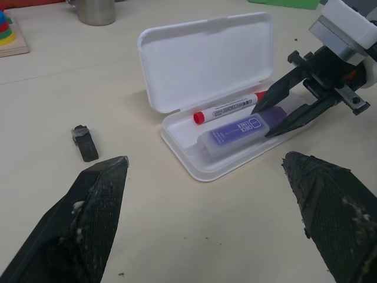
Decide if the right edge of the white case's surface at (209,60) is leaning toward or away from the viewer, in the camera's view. Away.
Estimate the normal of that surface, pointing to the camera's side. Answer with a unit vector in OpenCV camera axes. (0.55, 0.28, -0.79)
